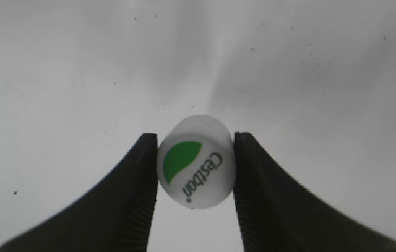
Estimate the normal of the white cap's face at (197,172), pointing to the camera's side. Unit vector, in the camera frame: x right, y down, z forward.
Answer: [-0.14, 0.28, -0.95]
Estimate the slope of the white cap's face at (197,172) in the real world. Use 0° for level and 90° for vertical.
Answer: 12°.
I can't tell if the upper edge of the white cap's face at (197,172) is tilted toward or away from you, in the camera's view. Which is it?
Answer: Toward me.
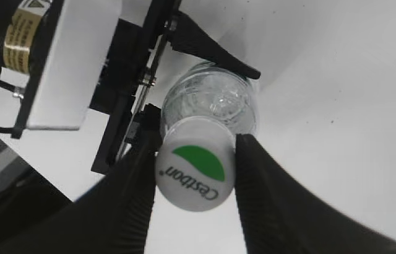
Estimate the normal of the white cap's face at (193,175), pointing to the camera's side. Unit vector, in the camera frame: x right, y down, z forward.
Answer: [0.01, 0.28, -0.96]
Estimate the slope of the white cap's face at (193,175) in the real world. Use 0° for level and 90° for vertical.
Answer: 7°.
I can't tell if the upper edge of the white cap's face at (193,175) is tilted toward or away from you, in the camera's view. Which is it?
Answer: Toward me.
